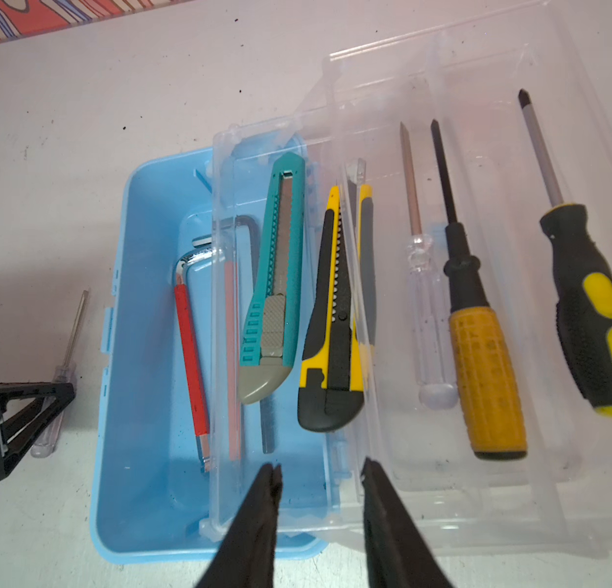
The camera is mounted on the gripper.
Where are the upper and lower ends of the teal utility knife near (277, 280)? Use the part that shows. (290, 152) and (264, 405)
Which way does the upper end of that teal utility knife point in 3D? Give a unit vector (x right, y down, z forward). x=0.07, y=-0.93, z=0.36
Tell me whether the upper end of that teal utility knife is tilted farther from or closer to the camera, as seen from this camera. farther from the camera
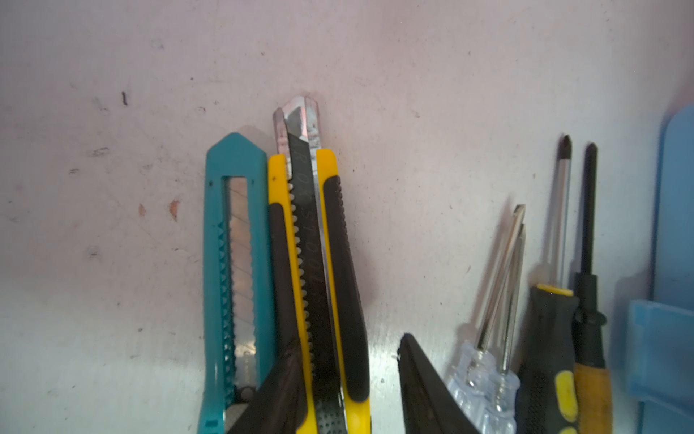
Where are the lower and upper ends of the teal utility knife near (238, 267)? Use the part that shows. (235, 430) and (240, 133)
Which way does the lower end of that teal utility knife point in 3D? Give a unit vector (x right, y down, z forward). x=-0.03, y=1.00, z=0.04
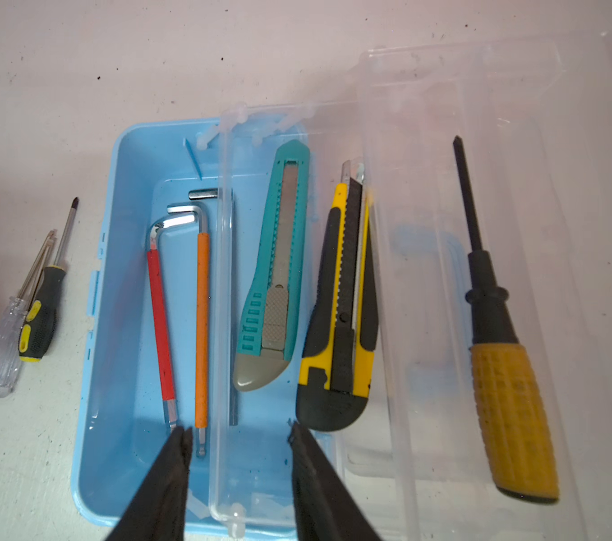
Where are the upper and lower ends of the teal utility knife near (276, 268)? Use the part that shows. (295, 139) and (257, 395)
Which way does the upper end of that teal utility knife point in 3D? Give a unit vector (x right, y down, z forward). x=0.12, y=-0.94, z=0.33
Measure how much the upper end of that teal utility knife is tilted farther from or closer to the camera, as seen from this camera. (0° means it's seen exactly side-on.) 22° farther from the camera
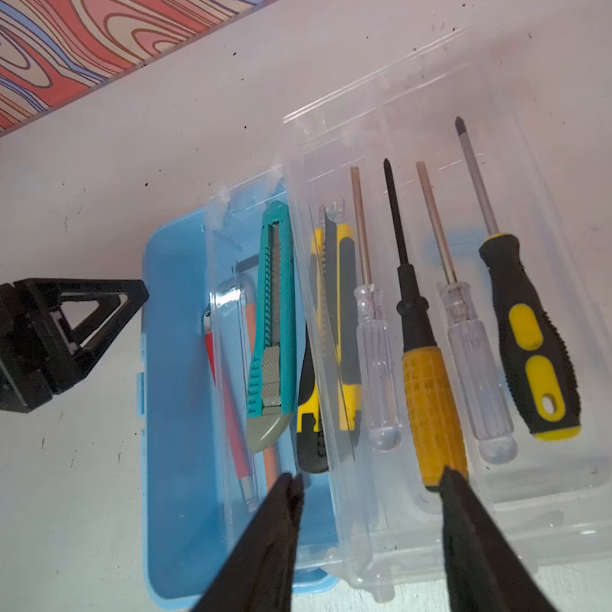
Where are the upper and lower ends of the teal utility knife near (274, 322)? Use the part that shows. (279, 201) and (269, 451)
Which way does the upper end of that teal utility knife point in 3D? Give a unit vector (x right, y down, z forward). x=0.01, y=-0.95, z=0.32
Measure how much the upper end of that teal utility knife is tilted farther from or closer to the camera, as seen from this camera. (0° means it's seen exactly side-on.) 18° farther from the camera
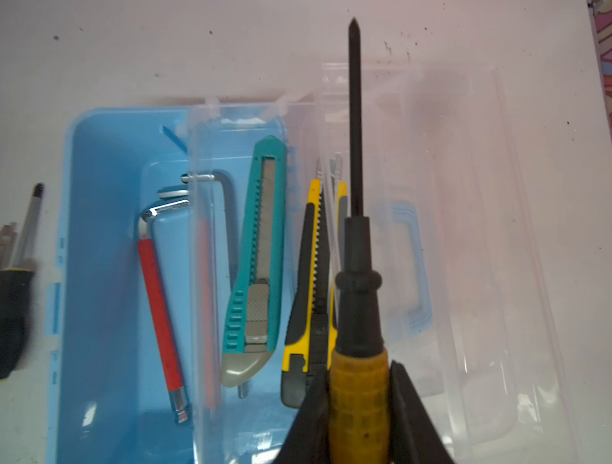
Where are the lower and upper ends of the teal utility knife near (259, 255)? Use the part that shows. (247, 386) and (271, 136)
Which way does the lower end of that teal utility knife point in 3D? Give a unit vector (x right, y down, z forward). x=-0.06, y=0.97, z=-0.24
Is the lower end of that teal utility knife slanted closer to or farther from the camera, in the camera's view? closer to the camera
